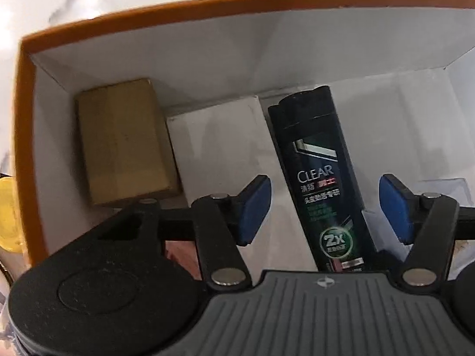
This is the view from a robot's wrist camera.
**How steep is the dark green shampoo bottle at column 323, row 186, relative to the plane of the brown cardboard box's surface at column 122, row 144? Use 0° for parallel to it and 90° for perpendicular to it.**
0°

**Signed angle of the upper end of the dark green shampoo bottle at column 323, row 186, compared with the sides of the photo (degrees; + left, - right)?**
18

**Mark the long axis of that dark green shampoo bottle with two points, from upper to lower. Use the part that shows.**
column 294, row 93 and column 353, row 279

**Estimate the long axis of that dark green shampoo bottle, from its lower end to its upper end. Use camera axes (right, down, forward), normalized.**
[-0.26, -0.96, 0.07]

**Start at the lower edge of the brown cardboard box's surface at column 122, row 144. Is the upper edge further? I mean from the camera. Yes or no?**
yes

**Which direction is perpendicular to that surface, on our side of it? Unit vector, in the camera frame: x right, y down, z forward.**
[0.13, -0.10, -0.99]

